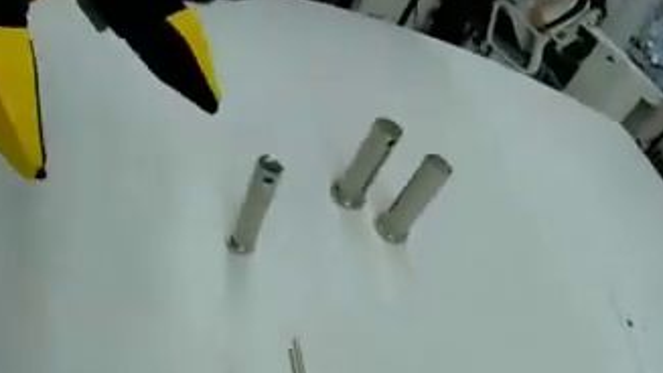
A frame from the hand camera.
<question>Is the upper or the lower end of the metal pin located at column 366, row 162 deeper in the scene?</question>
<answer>the lower end</answer>
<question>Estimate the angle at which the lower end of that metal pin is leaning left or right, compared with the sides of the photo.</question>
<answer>31° left</answer>
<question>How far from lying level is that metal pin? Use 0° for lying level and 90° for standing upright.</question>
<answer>88°</answer>
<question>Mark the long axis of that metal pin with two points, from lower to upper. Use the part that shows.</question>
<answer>column 340, row 205 and column 392, row 120</answer>
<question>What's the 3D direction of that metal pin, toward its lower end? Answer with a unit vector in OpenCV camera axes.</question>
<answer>(-0.39, 0.68, 0.62)</answer>
